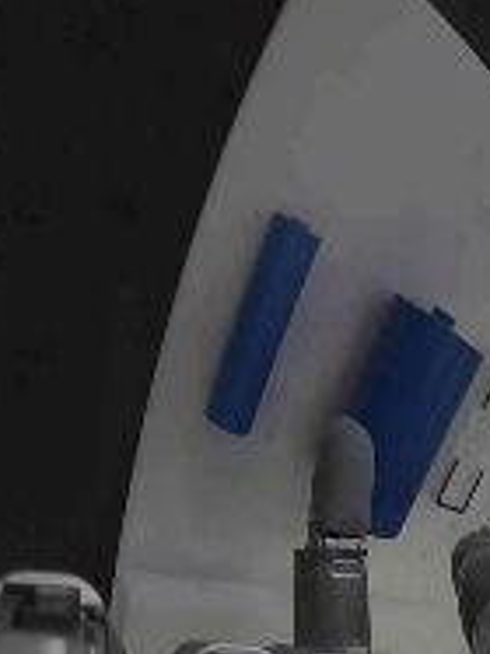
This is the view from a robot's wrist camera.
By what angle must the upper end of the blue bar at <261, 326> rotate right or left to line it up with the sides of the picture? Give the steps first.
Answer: Ends: upper <302, 223>; lower <224, 429>
Result: turn it 21 deg left
